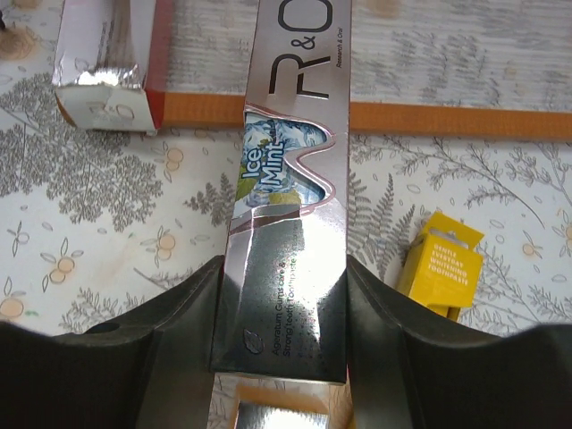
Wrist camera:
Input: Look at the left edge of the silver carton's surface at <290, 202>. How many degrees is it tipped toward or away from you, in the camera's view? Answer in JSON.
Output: {"direction": "none", "degrees": 0}
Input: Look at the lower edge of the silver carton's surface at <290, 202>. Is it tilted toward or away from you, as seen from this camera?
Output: Toward.
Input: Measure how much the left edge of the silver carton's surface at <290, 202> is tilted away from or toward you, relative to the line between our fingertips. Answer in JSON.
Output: {"direction": "none", "degrees": 0}
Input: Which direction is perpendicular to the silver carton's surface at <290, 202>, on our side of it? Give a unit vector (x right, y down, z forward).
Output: (-0.01, -0.34, -0.94)
